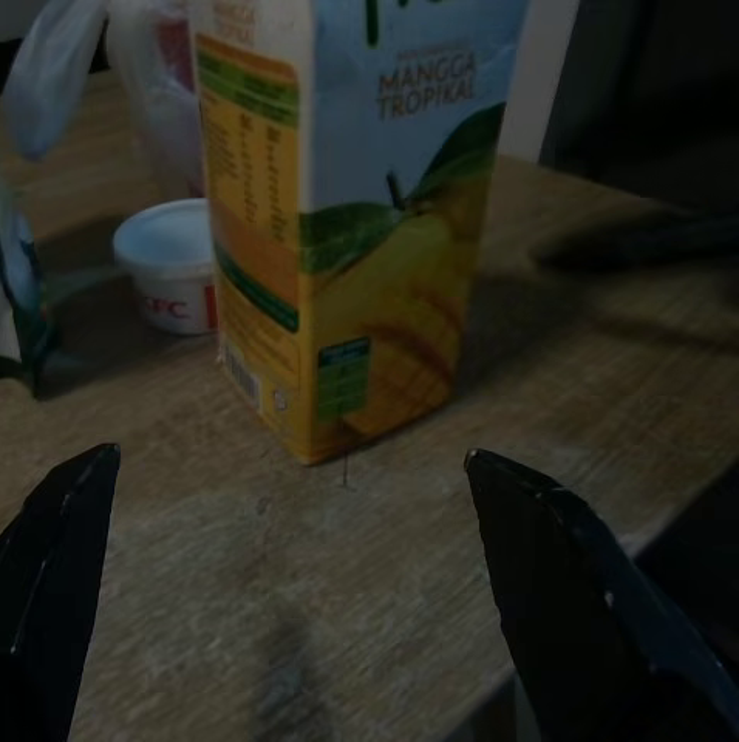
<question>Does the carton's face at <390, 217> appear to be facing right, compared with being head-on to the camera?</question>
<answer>Yes.</answer>
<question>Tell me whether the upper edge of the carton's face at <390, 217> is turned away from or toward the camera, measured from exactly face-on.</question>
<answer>Toward.</answer>
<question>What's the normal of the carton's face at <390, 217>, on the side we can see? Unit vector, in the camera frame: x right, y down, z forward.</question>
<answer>[0.53, 0.54, -0.65]</answer>
